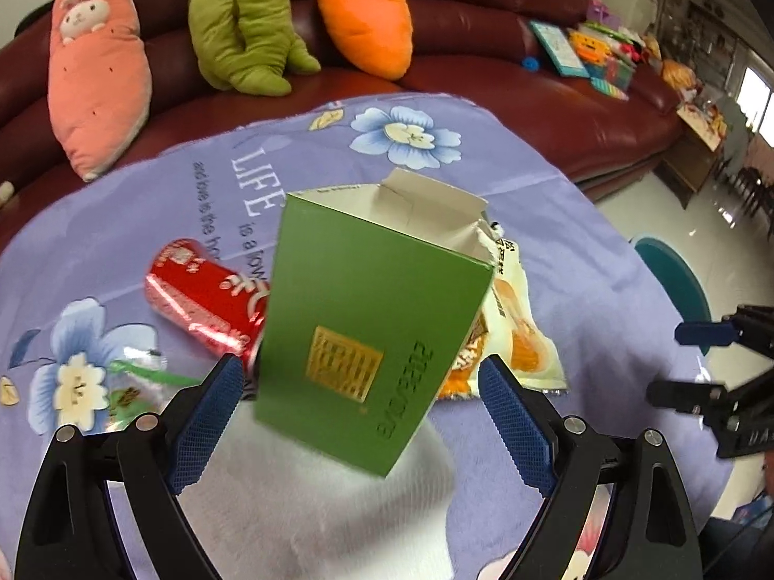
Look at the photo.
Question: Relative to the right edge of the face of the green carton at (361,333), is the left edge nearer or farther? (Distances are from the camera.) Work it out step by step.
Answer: Normal (right, down, forward): x=-0.23, y=0.32, z=-0.92
Result: farther

